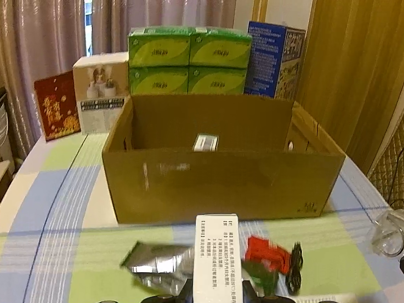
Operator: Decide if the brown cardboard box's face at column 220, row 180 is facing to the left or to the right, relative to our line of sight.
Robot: right
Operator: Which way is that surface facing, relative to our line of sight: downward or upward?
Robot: down
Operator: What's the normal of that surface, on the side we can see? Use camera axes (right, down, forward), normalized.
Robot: (0.08, 0.53, -0.84)
